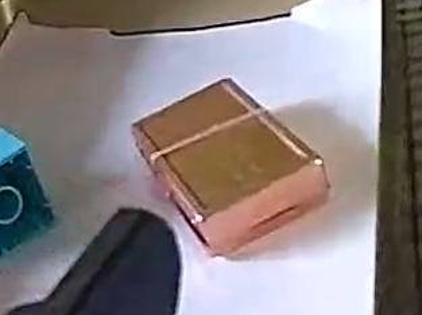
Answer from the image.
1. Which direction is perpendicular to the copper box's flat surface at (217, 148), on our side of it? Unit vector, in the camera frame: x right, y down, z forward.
x=-0.30, y=-0.79, z=-0.54
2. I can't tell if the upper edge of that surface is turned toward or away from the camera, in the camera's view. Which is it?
away from the camera
